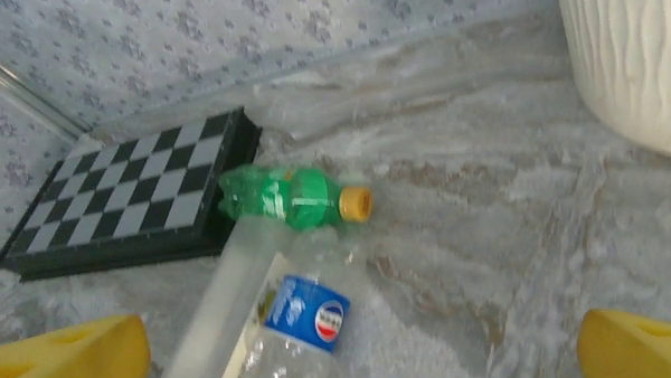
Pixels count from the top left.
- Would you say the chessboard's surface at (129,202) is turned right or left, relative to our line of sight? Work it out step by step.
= Normal (right, down, forward): x=-0.45, y=-0.54, z=-0.72
Result: left
